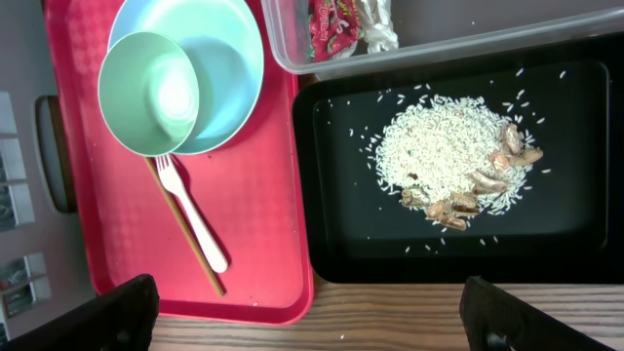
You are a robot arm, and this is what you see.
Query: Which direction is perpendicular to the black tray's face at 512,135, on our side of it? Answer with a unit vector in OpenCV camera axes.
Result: [-0.24, 0.15, -0.96]
